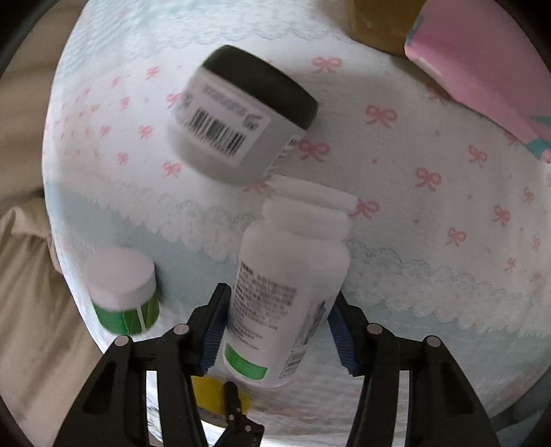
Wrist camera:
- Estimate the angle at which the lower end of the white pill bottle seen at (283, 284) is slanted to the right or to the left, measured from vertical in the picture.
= Left by 20°.
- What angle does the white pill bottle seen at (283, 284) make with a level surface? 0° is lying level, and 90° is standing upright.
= 14°.
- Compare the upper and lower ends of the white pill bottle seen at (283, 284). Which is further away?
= Lower.
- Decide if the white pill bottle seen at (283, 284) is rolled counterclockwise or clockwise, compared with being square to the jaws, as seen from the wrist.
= CW.
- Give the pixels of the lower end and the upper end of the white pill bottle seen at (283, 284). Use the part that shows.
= (245, 382) and (317, 183)
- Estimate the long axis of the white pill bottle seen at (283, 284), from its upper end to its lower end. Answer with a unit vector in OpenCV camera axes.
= [-0.30, 0.94, 0.13]
